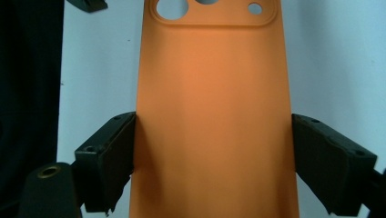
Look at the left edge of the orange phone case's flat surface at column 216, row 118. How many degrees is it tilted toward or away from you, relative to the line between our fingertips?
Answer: away by 1 deg
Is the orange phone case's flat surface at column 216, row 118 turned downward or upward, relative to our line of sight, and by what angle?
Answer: up by 9 deg
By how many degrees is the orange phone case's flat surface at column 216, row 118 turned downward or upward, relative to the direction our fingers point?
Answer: up by 30 deg
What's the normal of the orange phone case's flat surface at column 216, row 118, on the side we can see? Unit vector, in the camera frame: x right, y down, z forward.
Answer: [-0.01, -0.21, -0.98]
